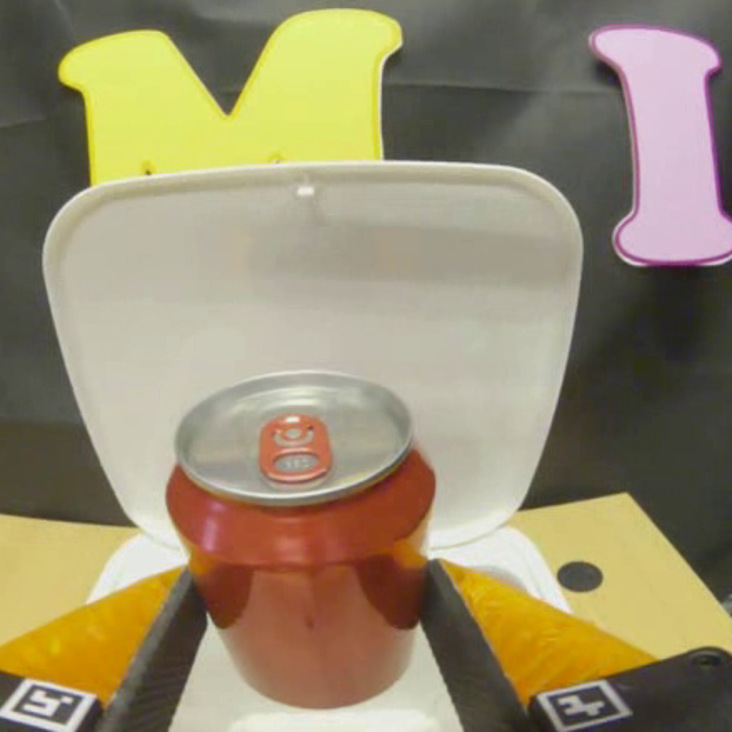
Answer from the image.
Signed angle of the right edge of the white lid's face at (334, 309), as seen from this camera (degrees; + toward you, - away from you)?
-1
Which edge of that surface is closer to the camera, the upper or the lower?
Upper.
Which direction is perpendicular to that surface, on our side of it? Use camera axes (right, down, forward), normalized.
[0.07, 0.46, -0.88]
